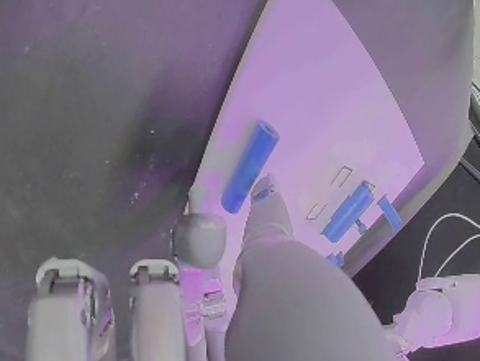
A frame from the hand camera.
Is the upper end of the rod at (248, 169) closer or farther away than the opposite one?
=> closer
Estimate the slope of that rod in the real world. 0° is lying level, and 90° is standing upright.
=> 2 degrees
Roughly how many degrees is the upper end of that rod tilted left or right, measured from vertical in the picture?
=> right by 28 degrees
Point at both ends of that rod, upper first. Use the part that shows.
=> (270, 127) and (226, 210)
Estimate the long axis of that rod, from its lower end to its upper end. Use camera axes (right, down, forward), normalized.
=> x=0.47, y=-0.72, z=-0.50
